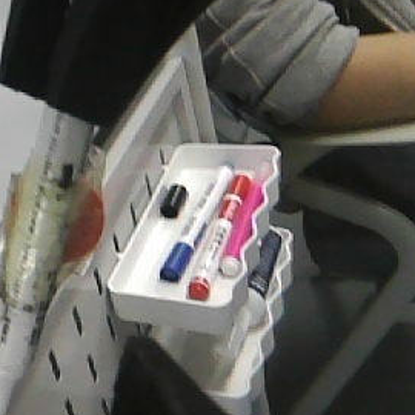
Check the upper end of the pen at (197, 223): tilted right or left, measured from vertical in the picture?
right

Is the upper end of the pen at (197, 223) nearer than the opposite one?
no

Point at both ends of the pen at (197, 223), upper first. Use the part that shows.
(228, 165) and (166, 281)

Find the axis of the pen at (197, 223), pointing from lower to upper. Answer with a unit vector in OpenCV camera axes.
x=0.30, y=-0.58, z=0.76

